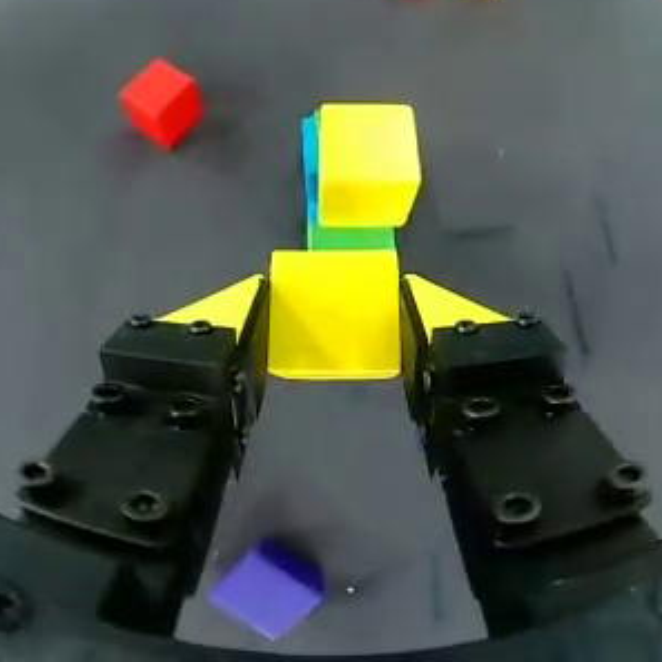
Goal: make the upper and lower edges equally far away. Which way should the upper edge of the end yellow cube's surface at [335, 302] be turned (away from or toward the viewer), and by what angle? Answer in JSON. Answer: {"turn": "toward", "degrees": 22}
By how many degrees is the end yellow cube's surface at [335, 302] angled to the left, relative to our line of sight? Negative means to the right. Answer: 1
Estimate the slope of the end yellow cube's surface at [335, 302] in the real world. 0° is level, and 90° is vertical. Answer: 8°
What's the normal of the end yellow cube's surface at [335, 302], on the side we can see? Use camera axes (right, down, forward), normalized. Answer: x=-0.03, y=-0.32, z=-0.95
